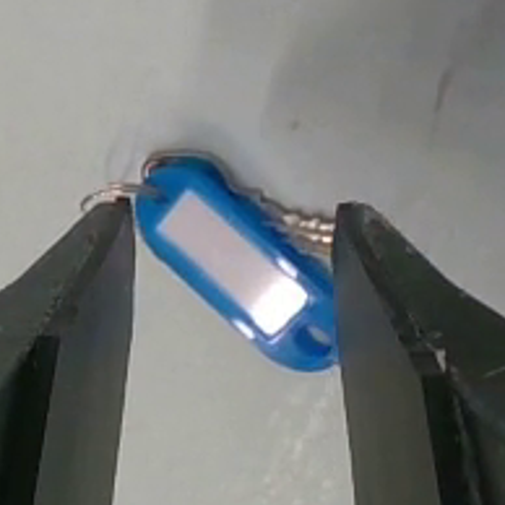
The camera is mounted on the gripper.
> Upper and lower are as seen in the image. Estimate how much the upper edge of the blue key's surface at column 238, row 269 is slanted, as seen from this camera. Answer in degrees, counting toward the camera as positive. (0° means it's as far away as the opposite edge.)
26
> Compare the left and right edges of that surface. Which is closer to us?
right
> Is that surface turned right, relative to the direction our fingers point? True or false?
false
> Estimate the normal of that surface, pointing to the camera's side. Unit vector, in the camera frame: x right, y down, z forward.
[-0.43, 0.38, -0.82]
